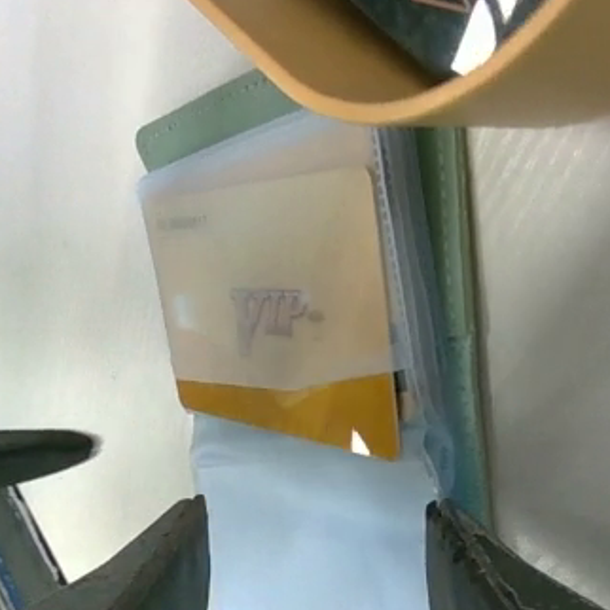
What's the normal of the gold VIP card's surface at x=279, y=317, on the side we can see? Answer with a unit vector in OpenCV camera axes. x=-0.78, y=0.11, z=-0.62
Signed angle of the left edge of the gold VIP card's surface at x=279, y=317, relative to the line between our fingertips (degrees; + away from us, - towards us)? 50
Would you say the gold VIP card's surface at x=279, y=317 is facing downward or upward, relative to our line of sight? down
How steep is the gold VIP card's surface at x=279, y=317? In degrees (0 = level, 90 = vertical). 1 degree
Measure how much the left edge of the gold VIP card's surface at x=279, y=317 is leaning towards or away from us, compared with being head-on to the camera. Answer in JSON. {"direction": "away", "degrees": 53}
